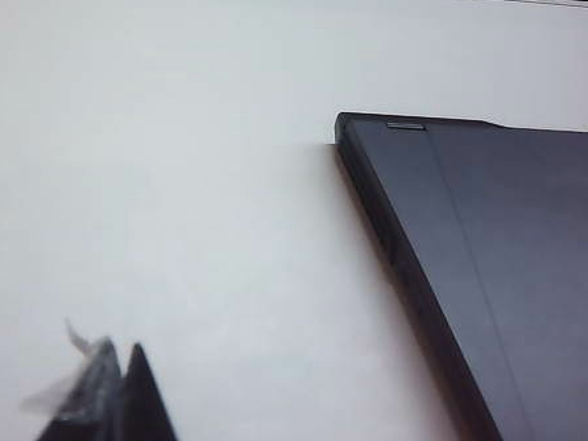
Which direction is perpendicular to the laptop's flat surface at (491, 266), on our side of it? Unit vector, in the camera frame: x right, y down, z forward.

x=0.21, y=-0.72, z=-0.66

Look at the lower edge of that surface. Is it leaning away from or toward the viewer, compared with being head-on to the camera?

toward

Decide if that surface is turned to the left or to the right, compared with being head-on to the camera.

right

